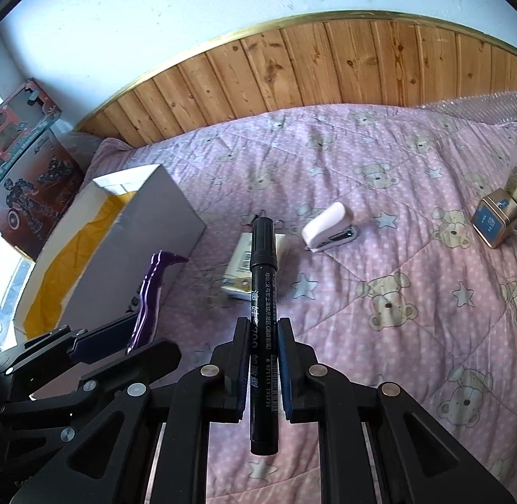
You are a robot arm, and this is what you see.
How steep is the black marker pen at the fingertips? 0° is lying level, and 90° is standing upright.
4 deg
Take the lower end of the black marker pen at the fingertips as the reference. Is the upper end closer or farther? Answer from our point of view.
Farther
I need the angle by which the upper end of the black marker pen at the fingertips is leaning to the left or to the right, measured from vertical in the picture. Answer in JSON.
{"direction": "left", "degrees": 1}
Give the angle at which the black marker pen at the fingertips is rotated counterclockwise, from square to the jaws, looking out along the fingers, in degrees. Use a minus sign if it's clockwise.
1
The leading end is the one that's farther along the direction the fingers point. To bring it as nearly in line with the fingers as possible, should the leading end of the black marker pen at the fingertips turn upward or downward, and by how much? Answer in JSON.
{"turn": "down", "degrees": 46}
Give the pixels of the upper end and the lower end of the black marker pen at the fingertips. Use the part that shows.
(262, 217) and (264, 455)
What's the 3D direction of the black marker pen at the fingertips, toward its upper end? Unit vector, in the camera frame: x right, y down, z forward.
(0.00, -0.85, 0.52)
